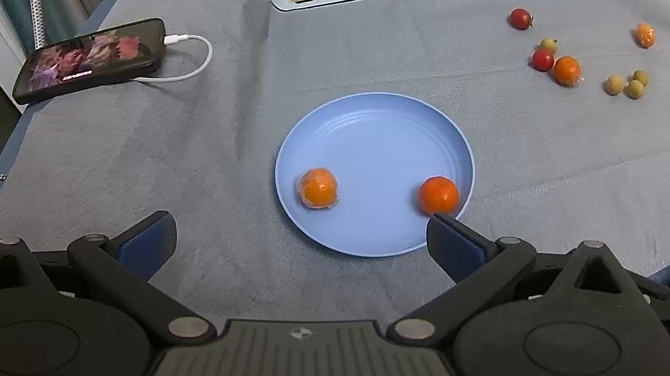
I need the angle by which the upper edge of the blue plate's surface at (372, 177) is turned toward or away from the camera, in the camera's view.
31° away
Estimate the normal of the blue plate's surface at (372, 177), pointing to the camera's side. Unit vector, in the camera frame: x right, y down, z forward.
[-0.08, -0.50, -0.86]
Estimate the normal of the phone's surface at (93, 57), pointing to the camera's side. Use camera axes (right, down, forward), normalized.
[0.04, -0.51, -0.86]
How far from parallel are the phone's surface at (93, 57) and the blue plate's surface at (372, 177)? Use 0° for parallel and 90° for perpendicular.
7°
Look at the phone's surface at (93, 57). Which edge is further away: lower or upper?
upper
